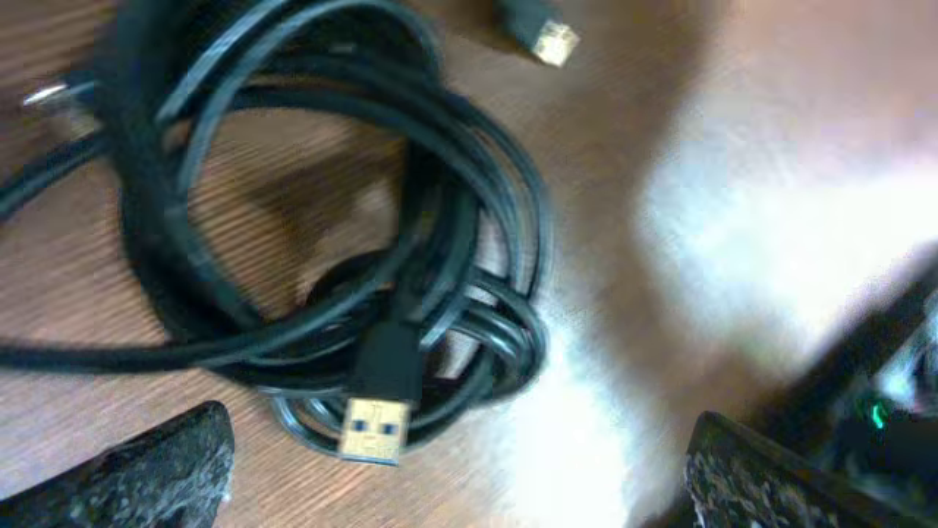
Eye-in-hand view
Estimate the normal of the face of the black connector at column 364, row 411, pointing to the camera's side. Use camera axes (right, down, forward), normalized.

[0.11, -0.48, -0.87]

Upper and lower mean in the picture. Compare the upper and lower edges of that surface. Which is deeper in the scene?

upper

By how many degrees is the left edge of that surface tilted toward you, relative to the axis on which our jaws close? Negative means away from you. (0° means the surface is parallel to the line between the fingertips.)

6

